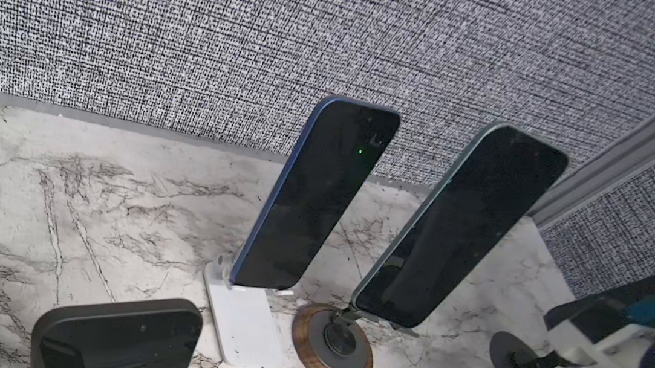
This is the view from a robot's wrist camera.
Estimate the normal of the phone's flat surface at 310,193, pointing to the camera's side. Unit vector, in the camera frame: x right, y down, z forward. x=0.50, y=0.48, z=-0.72
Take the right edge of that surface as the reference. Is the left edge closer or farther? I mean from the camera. Closer
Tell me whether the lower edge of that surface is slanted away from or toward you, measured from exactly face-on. Away
